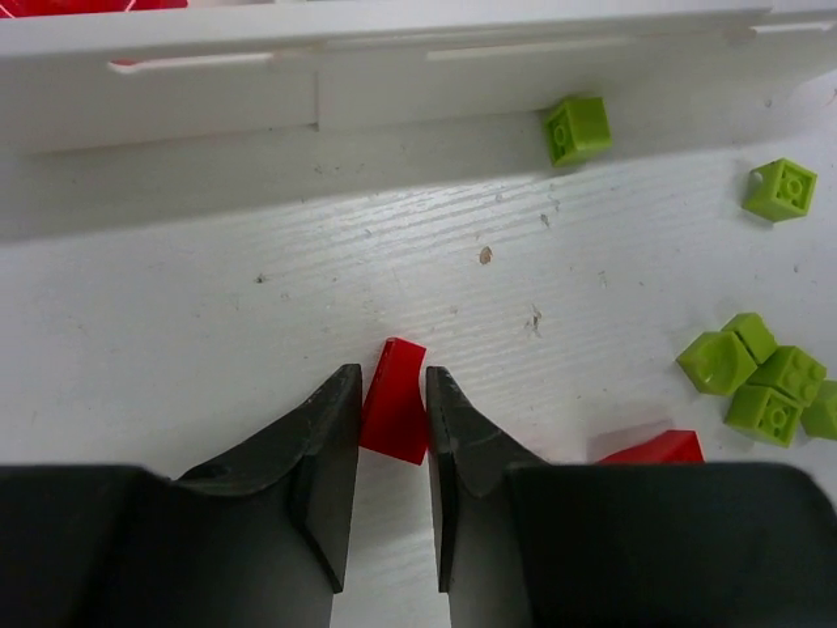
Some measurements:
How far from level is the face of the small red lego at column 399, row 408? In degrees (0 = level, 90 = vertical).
6°

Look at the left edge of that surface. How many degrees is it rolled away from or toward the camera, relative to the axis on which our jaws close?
toward by 13°

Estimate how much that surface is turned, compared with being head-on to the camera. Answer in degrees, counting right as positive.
10

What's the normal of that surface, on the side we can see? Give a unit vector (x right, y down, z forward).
(0.21, -0.15, -0.97)

